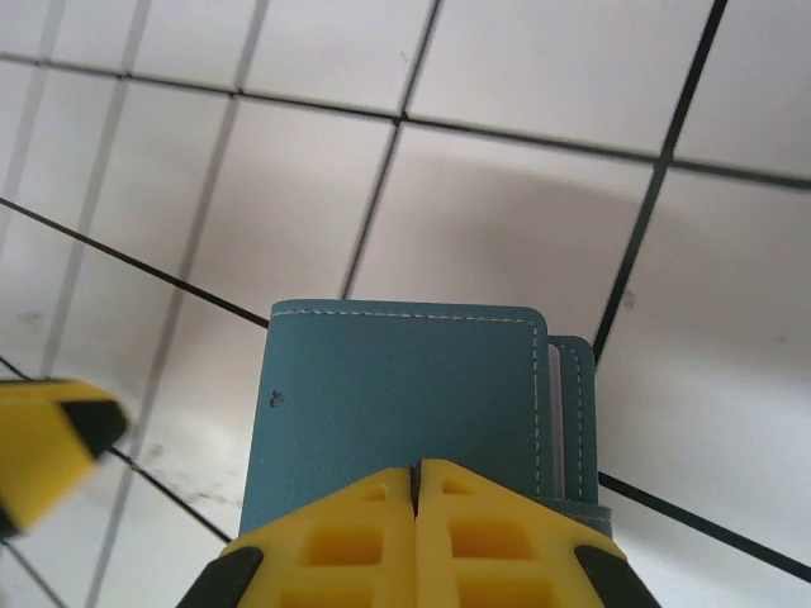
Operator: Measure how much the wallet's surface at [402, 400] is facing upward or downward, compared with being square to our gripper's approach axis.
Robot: 44 degrees up.
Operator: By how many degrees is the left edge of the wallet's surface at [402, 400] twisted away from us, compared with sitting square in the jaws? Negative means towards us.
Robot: 4
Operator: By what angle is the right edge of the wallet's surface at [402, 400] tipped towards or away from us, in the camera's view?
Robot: 6 degrees towards.
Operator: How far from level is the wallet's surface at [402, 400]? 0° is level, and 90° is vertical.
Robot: 25 degrees.
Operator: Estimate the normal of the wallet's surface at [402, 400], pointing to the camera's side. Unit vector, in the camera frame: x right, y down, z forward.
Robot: x=-0.09, y=-0.30, z=-0.95
